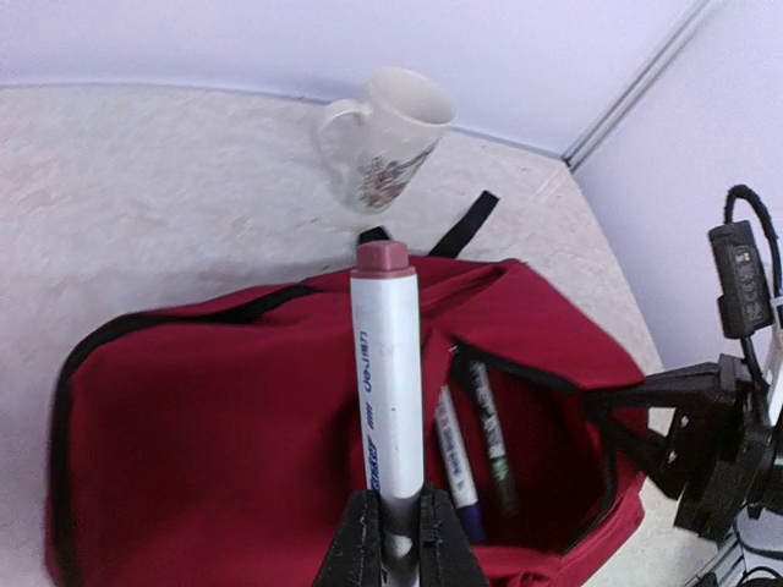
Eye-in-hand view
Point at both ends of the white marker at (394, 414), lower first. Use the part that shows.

(403, 586) and (386, 241)

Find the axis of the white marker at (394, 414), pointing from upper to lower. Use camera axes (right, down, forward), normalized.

(0.05, 0.99, 0.13)

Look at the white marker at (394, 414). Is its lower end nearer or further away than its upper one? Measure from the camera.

Further away

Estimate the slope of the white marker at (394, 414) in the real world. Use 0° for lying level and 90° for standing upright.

35 degrees

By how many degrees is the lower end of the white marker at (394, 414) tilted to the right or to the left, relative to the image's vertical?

3 degrees right

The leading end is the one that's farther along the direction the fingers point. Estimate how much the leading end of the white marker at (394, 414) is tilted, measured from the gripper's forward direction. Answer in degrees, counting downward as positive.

-71

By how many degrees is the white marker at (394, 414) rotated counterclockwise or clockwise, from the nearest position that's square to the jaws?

1 degree CCW

